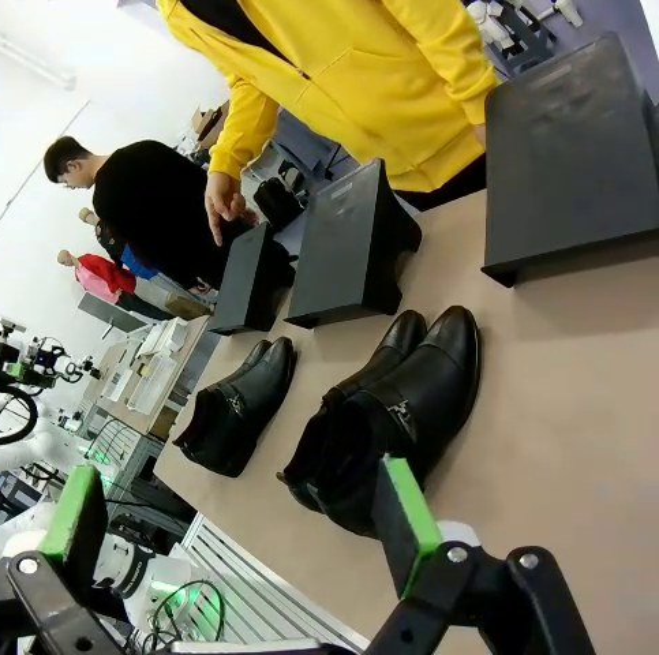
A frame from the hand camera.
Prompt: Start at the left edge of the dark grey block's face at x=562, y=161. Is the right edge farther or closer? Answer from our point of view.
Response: closer

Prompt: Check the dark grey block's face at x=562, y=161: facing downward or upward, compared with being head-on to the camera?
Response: upward

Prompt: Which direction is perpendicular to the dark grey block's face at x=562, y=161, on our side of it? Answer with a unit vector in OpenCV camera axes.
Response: [-0.81, -0.27, -0.51]

